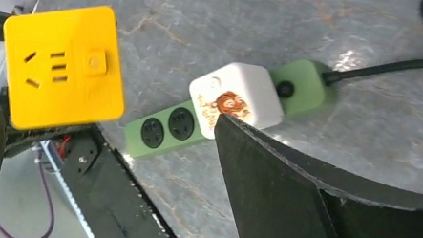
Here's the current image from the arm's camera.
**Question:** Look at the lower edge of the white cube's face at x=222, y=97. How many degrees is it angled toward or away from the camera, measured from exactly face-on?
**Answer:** 3 deg toward the camera.

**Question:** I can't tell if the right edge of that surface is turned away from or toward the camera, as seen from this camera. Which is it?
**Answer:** Toward the camera.

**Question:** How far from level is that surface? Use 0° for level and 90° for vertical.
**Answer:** 1 deg.

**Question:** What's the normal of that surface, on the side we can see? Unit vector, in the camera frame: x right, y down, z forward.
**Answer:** (-0.52, 0.00, -0.85)

